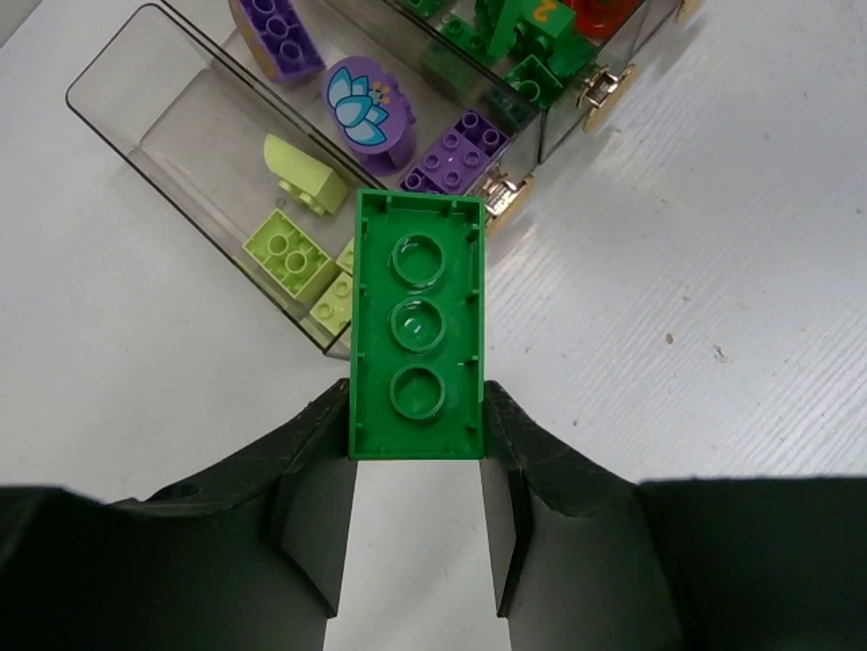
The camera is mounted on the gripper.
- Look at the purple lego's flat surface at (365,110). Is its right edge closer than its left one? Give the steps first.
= Normal (right, down, forward): (-0.13, -0.11, -0.99)
Result: yep
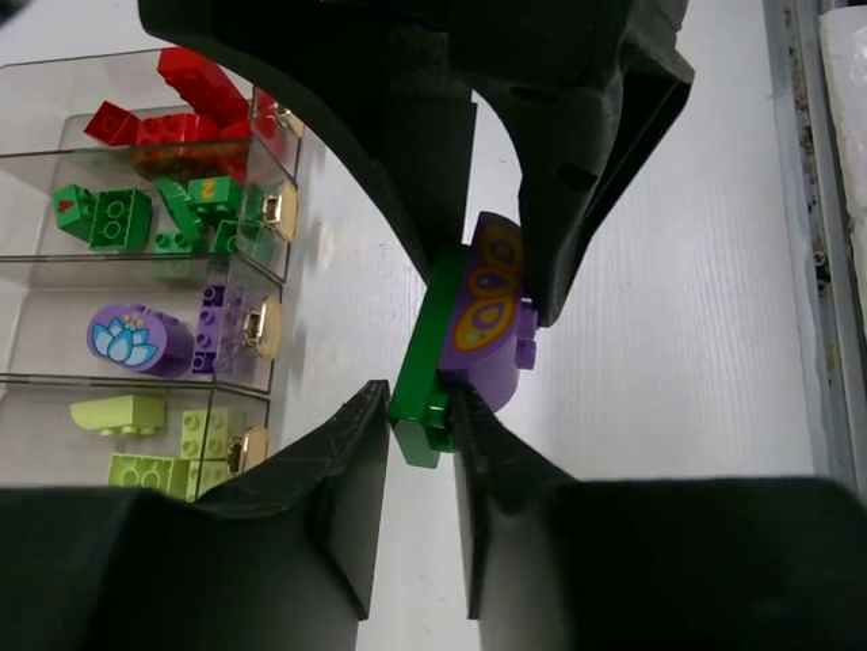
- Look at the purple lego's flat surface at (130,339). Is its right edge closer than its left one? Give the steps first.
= Normal (right, down, forward): (-0.16, -0.24, -0.96)
Result: yep
